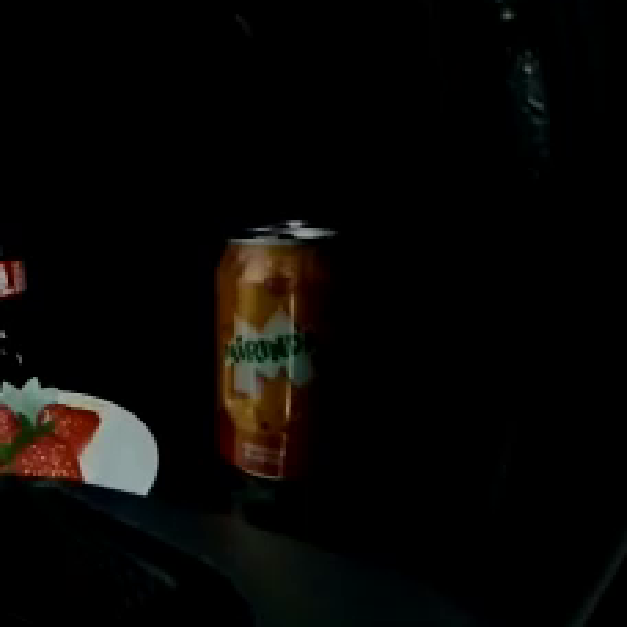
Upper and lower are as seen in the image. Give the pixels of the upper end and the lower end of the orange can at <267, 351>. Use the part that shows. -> <273, 224> and <250, 479>
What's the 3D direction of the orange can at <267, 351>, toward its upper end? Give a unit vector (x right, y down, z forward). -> [0.08, -0.97, -0.25]
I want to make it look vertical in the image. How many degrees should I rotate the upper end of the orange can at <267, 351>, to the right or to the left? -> turn it 5° to the left
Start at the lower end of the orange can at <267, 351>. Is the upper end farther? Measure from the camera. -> no
